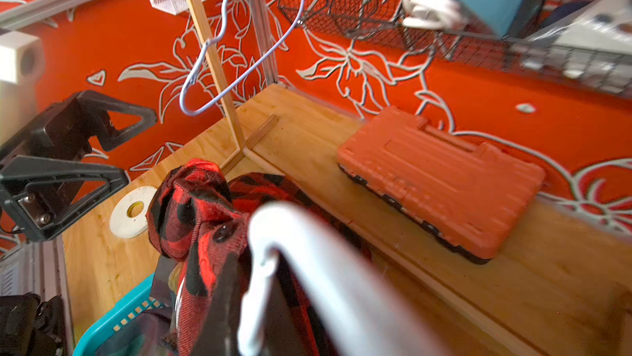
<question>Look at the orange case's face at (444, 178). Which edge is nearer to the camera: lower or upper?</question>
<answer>Lower.</answer>
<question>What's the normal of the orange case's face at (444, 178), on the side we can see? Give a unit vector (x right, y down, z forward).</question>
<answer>[-0.06, -0.63, -0.77]</answer>
